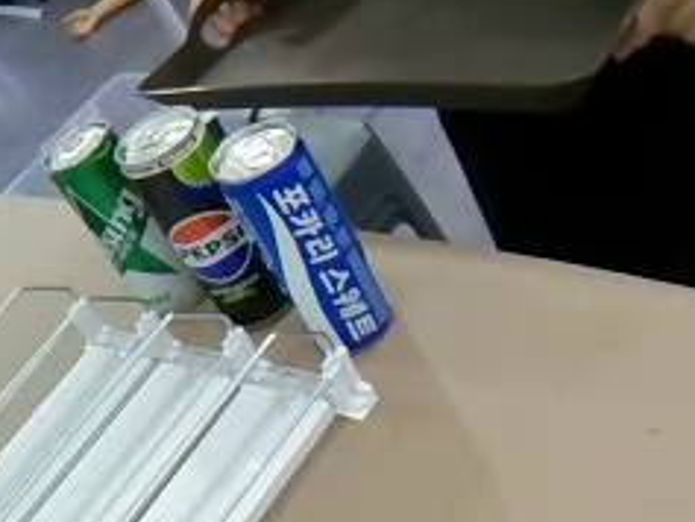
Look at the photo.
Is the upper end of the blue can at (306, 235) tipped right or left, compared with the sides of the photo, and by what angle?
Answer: Left by 29°.
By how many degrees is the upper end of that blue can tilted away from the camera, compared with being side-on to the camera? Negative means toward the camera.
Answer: -27
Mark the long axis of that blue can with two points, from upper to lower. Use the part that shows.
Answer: (244, 126) and (365, 346)
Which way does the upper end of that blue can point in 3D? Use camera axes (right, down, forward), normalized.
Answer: x=-0.40, y=-0.78, z=-0.48
